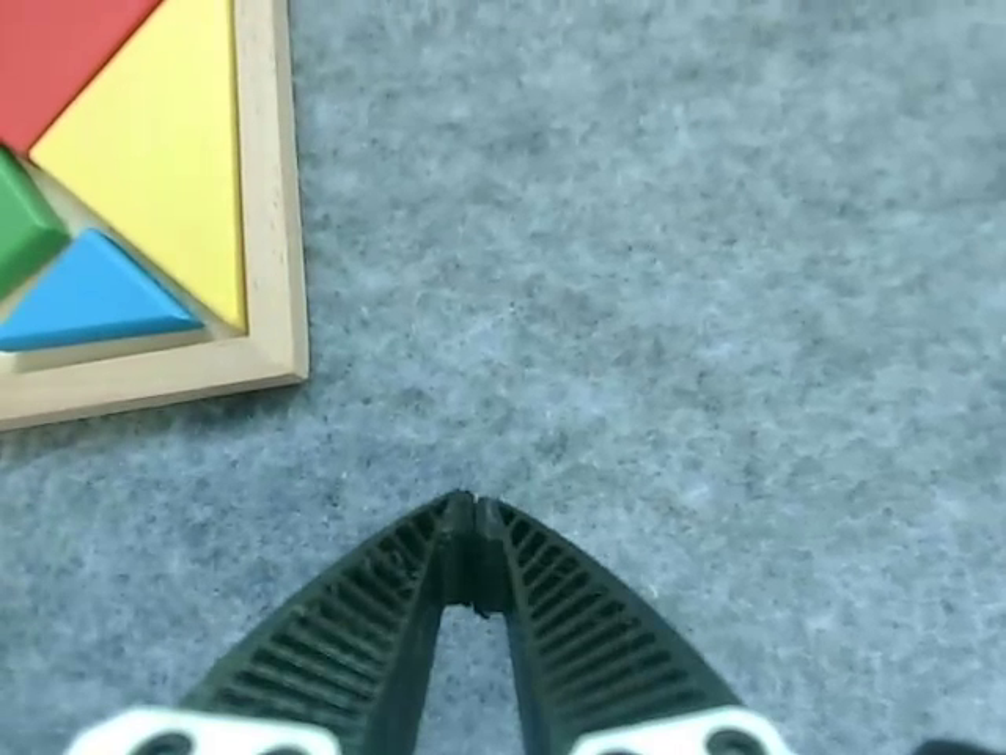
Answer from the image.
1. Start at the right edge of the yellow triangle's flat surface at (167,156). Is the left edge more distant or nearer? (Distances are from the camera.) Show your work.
Normal (right, down, forward): [-0.14, -0.19, -0.97]
Result: More distant
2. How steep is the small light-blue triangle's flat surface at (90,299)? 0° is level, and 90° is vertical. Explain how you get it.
Normal (right, down, forward): [-0.15, -0.17, -0.97]
Up: [-0.16, -0.19, -0.97]
Result: 1°
